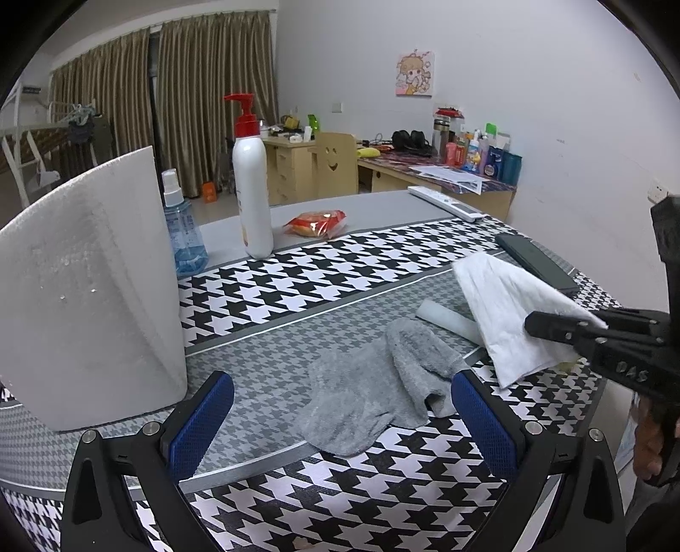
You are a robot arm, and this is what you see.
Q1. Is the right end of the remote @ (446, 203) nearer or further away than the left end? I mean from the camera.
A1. Nearer

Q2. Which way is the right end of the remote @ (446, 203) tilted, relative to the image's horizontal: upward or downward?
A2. Down

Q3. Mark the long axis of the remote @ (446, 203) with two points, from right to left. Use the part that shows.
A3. (483, 221) and (407, 187)

